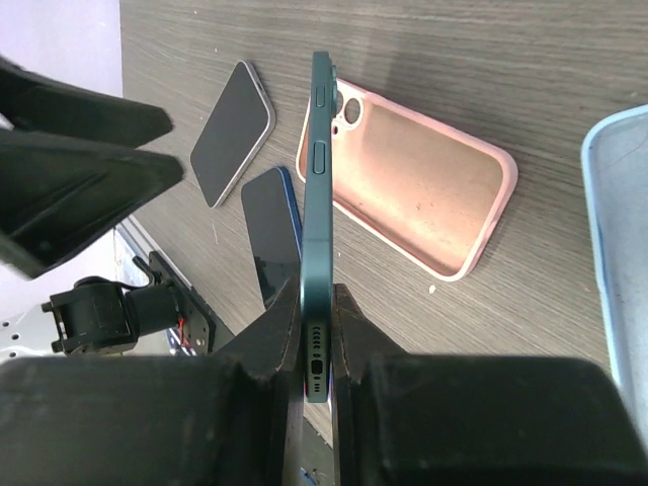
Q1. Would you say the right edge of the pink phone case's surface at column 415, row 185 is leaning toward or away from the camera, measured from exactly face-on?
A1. Toward.

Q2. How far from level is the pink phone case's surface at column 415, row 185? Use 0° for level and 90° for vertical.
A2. 1 deg.

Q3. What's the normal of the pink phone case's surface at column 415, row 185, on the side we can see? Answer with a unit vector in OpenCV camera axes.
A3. (-0.76, 0.17, -0.63)

